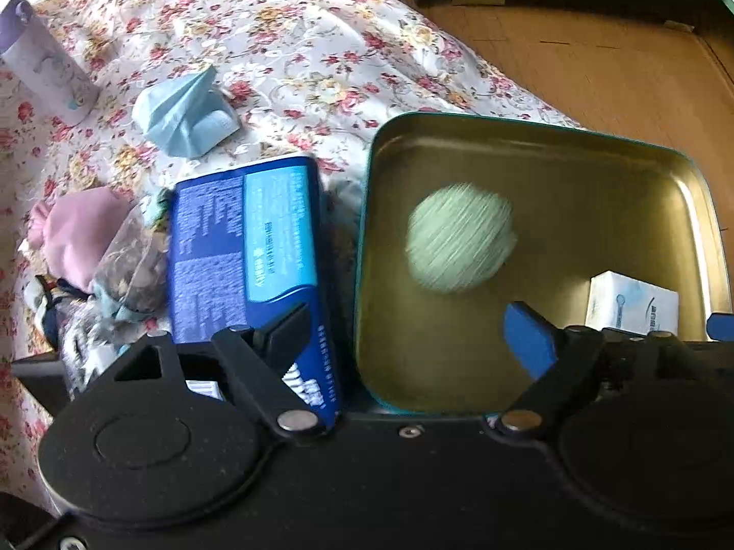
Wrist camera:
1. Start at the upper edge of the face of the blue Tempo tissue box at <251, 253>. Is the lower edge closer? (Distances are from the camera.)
yes
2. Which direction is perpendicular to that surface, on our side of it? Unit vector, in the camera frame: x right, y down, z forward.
x=-0.06, y=-0.26, z=-0.96
